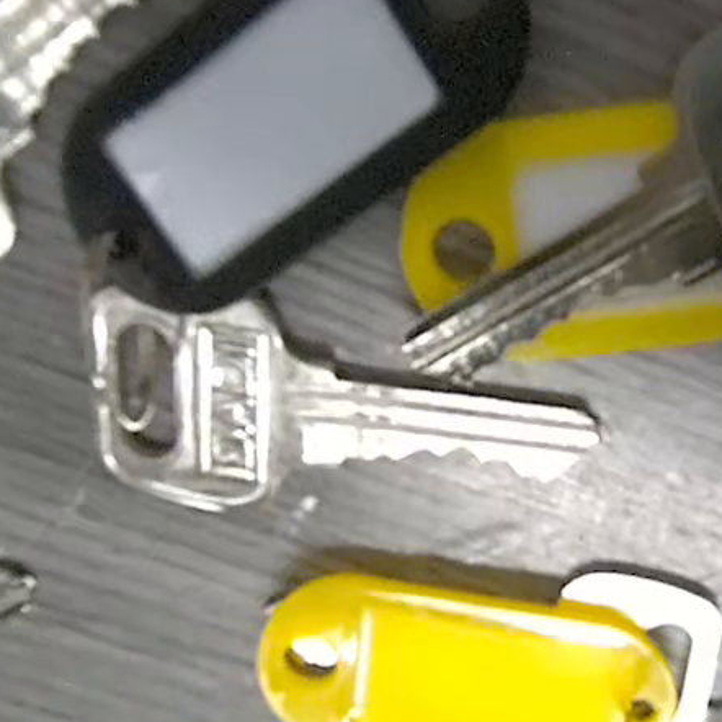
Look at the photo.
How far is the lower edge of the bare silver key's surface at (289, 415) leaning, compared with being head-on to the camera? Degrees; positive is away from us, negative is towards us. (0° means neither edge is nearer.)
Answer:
27
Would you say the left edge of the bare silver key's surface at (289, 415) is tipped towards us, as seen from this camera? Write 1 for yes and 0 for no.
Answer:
0
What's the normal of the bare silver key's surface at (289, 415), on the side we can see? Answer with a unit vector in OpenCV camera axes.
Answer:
[-0.11, 0.41, -0.91]
